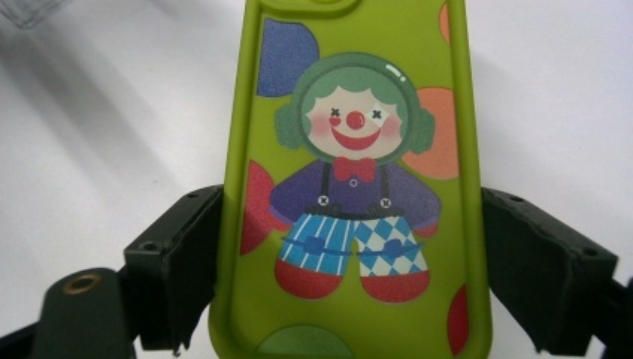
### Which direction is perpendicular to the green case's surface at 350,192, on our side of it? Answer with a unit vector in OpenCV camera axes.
(-0.02, -0.20, -0.98)

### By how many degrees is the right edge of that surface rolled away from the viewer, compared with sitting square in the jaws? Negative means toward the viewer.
-2

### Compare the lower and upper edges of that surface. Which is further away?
Upper

